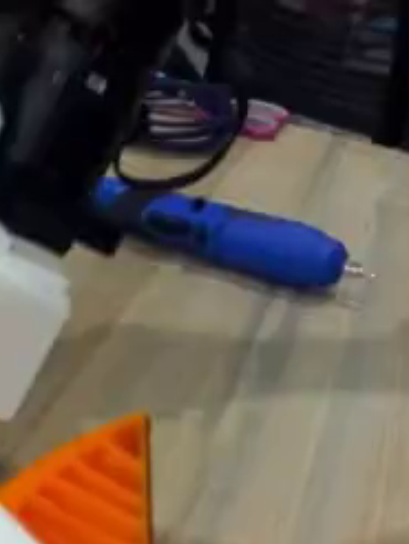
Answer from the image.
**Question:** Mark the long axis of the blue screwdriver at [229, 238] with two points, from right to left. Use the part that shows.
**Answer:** [367, 276] and [93, 200]

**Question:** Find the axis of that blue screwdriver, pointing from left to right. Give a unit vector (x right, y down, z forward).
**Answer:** [0.94, 0.27, -0.22]

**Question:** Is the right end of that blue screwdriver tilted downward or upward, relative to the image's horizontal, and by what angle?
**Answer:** down by 16 deg

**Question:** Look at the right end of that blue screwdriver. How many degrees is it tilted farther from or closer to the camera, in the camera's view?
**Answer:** closer by 12 deg

